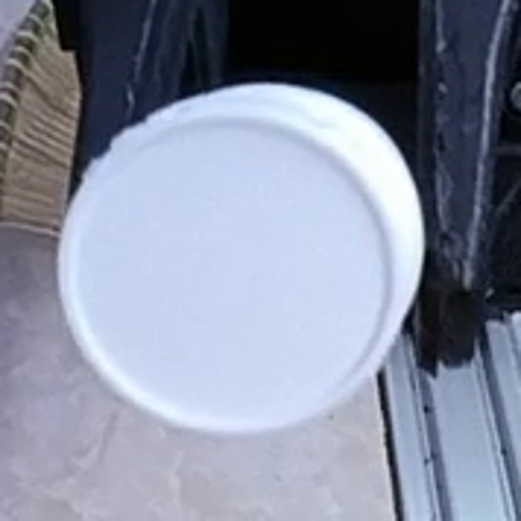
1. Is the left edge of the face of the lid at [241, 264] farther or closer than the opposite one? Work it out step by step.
Normal (right, down, forward): x=-0.14, y=0.27, z=-0.95
Result: Farther.
